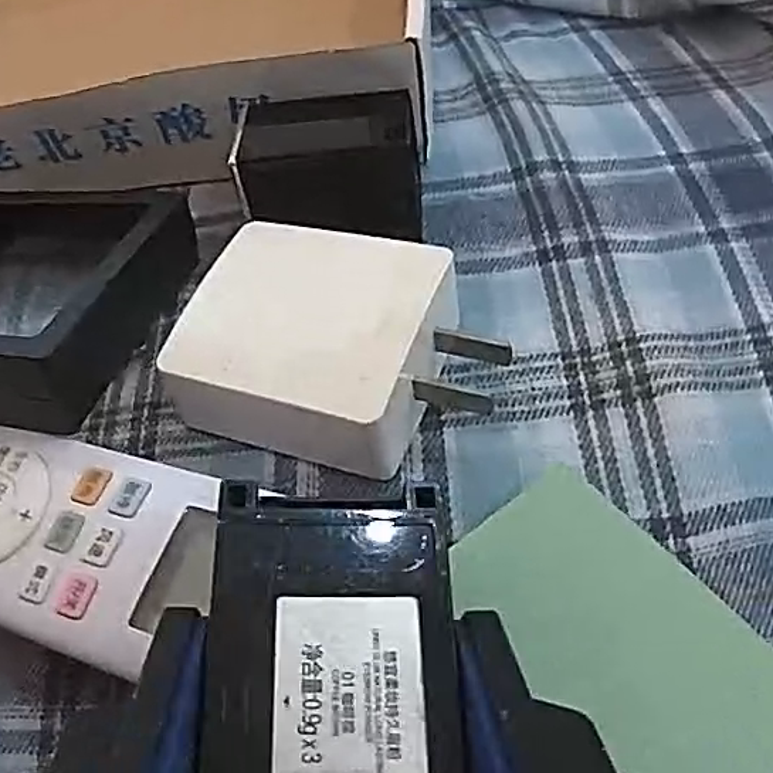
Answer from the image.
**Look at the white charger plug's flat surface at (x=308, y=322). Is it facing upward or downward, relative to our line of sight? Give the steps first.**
Normal (right, down, forward): [-0.12, -0.61, -0.79]
Result: Upward.

